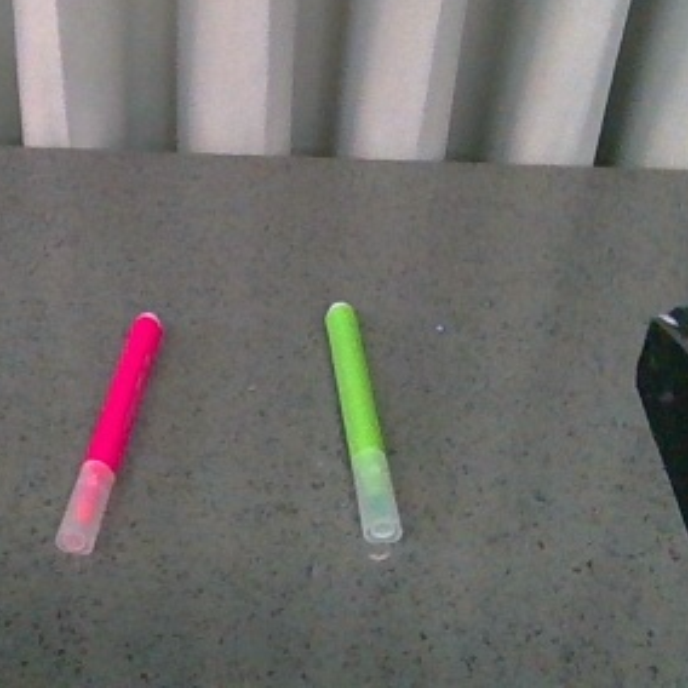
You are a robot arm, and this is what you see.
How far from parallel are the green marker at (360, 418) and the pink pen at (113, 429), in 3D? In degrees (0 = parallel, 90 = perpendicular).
11 deg

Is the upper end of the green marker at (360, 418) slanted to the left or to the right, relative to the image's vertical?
to the left

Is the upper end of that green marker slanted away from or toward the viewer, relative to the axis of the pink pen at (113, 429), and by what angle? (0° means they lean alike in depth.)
0 deg

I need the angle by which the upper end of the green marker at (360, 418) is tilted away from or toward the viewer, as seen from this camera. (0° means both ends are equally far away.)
44 deg away from the viewer

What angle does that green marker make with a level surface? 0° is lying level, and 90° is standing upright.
0 deg

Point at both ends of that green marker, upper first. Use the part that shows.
(338, 303) and (384, 542)

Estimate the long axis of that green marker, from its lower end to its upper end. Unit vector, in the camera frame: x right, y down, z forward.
(-0.12, -0.67, 0.74)

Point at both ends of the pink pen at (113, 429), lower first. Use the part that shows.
(71, 553) and (151, 313)

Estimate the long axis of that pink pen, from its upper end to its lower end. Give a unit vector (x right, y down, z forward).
(-0.07, 0.68, -0.73)

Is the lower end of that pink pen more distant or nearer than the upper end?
nearer

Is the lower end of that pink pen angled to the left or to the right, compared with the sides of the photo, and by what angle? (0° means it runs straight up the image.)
18 deg to the left

